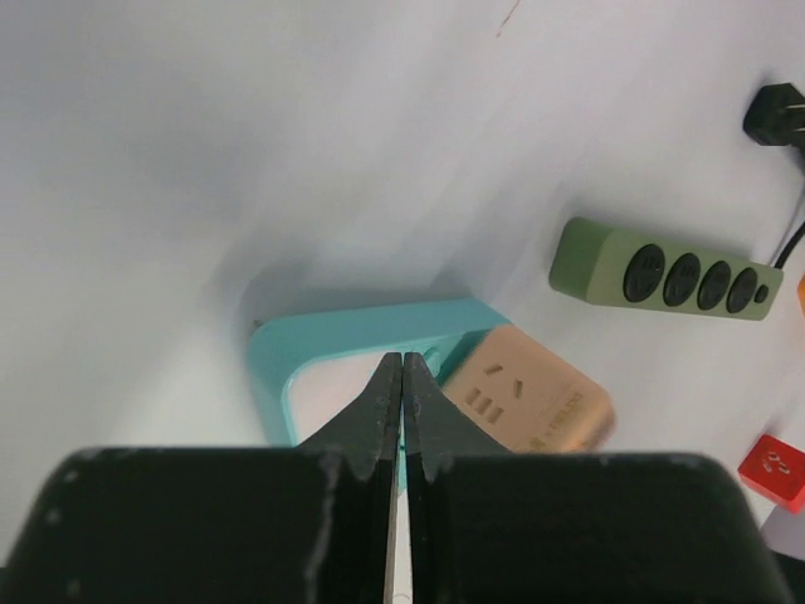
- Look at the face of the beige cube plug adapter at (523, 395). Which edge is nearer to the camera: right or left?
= The right edge
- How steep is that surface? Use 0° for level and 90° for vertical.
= 78°
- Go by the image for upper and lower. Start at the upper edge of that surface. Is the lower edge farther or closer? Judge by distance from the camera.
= Closer
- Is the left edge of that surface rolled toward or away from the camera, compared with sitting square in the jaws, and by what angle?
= 24° away from the camera
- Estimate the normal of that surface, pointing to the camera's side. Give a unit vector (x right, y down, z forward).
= (-0.41, -0.54, -0.74)
